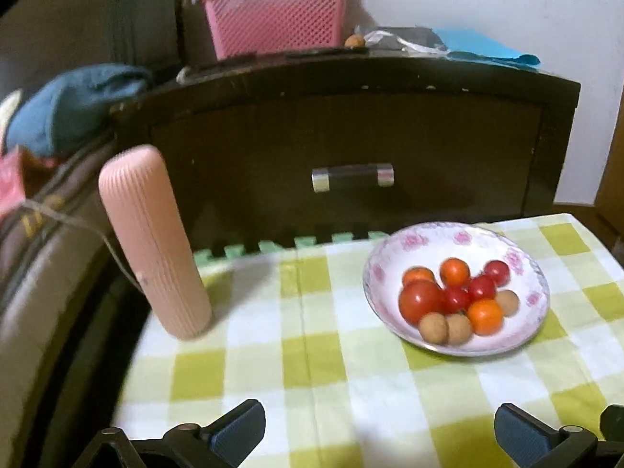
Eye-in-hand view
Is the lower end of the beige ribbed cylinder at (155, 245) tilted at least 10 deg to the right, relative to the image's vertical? yes
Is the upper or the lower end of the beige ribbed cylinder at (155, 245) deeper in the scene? lower
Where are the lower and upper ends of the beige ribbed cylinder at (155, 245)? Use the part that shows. (195, 336) and (124, 152)
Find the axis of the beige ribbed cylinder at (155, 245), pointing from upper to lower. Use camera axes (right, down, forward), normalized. [0.09, 0.83, 0.55]
